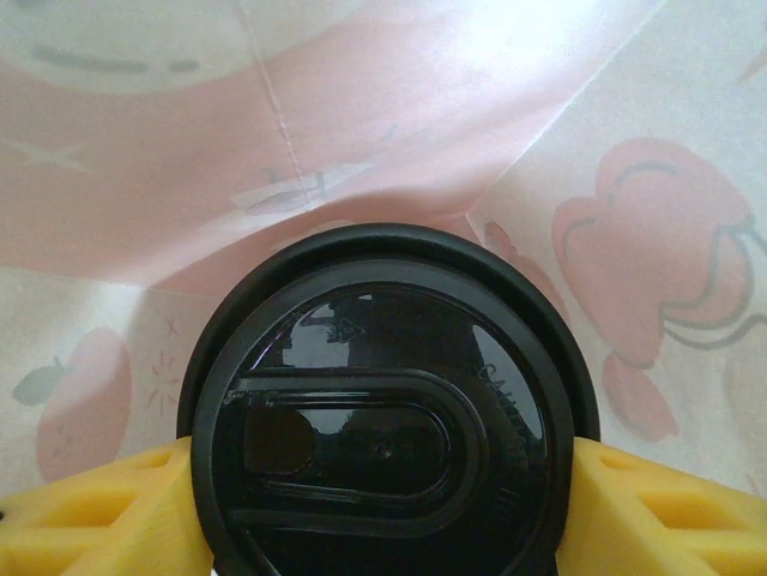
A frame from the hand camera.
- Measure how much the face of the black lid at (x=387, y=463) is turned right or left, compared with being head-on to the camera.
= 2 degrees right
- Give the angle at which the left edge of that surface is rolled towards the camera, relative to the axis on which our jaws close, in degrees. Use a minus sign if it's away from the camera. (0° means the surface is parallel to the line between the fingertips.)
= 2
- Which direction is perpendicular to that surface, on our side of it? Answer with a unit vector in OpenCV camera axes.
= (0.02, -0.11, -0.99)
